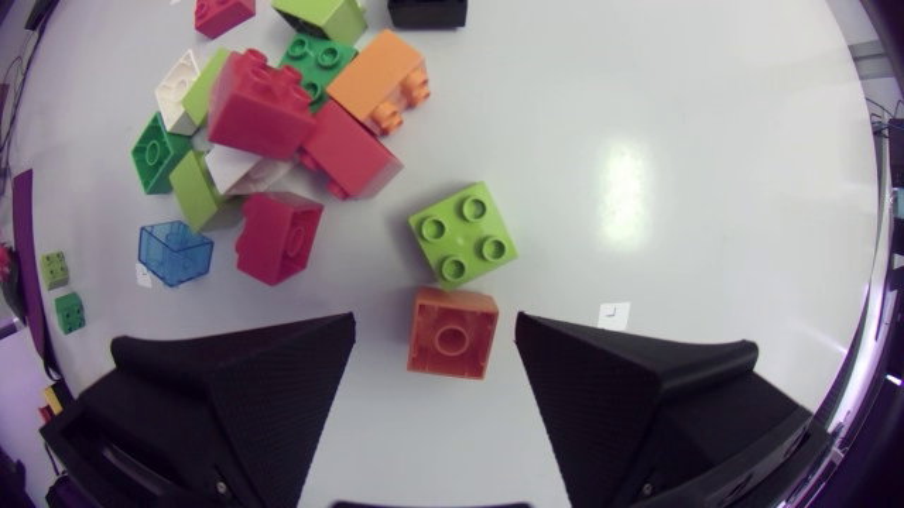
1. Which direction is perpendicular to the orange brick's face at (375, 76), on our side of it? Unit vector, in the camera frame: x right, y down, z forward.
[0.04, 0.21, -0.98]
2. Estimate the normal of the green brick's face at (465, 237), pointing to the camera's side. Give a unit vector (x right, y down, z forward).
[0.03, 0.20, -0.98]
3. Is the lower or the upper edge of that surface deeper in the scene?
The lower edge.
